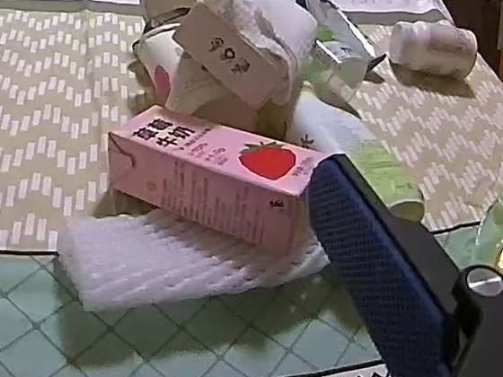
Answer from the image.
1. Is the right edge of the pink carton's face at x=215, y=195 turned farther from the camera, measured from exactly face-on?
No
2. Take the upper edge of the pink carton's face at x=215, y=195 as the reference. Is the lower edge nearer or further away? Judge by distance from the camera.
Further away
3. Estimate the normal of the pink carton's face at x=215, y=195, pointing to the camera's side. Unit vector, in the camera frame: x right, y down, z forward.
x=-0.45, y=0.42, z=-0.79
